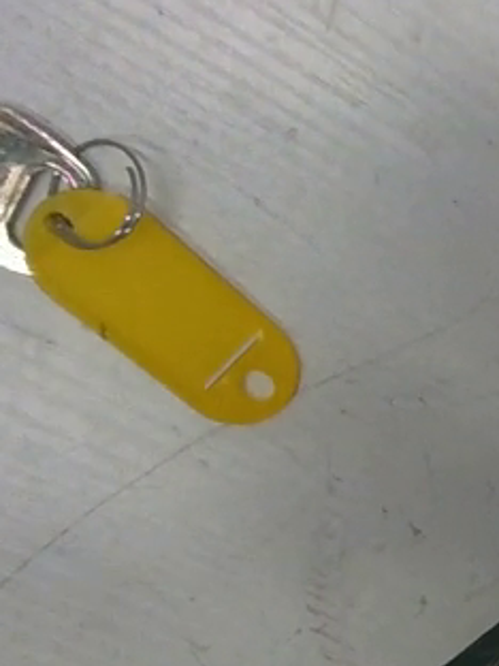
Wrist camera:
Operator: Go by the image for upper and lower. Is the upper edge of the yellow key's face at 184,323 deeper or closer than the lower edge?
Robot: closer
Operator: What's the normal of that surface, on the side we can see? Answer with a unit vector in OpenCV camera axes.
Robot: [-0.18, 0.20, -0.96]
